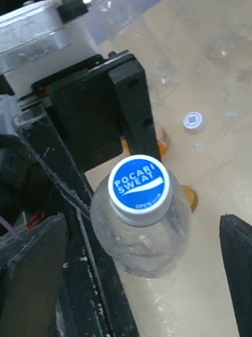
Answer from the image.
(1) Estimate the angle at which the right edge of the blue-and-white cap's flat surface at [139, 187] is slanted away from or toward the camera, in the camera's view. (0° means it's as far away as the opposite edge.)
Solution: Toward the camera by 4°.
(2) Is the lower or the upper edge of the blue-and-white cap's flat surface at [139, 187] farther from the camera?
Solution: The upper edge.
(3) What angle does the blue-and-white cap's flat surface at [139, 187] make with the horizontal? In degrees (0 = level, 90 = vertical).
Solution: 24°.
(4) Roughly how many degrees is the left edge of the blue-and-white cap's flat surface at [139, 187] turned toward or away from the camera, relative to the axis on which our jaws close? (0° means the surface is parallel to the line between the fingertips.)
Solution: Away from the camera by 4°.
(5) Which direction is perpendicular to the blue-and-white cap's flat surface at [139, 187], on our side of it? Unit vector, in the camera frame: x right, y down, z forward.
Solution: x=-0.11, y=-0.29, z=-0.95
